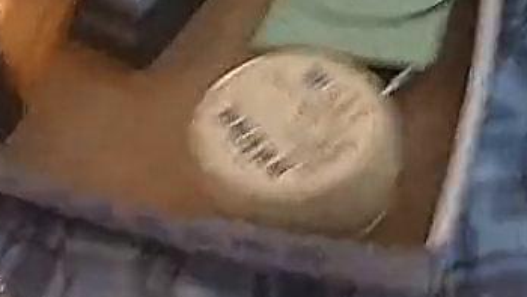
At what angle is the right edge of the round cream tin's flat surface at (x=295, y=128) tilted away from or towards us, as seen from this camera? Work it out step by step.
Normal (right, down, forward): [-0.12, -0.57, -0.82]
Result: towards by 7°
